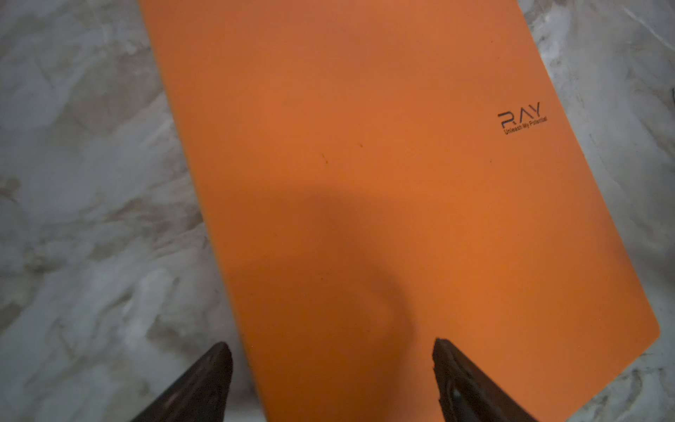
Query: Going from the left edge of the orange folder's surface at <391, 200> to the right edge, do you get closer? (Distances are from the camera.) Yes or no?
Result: No.
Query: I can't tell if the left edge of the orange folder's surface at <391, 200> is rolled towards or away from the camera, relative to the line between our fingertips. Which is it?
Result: Towards the camera.
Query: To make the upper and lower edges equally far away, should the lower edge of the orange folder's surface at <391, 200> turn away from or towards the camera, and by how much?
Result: Turn it away from the camera by 15 degrees.
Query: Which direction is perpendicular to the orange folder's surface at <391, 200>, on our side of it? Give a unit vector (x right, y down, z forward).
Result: [0.27, -0.20, -0.94]
